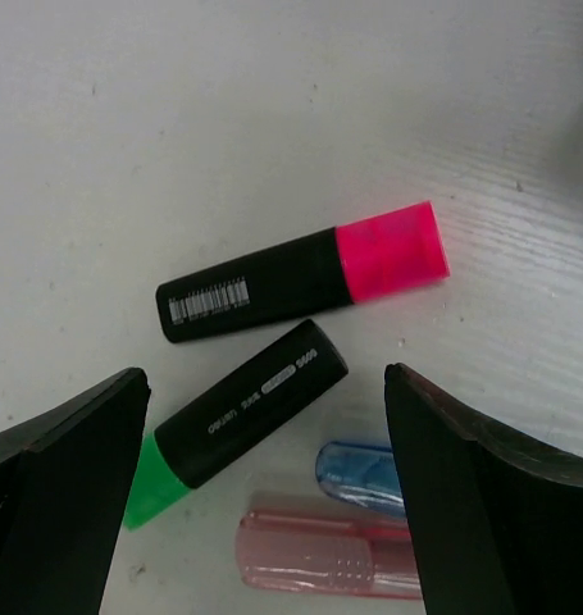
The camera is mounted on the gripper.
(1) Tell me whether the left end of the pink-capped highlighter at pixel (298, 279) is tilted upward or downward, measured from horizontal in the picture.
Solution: downward
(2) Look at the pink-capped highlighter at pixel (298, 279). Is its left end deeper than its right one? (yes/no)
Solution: yes
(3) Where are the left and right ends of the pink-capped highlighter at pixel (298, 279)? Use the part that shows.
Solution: (160, 320) and (441, 238)
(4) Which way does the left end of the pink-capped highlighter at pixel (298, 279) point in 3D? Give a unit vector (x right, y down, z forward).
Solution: x=-0.92, y=0.25, z=0.30
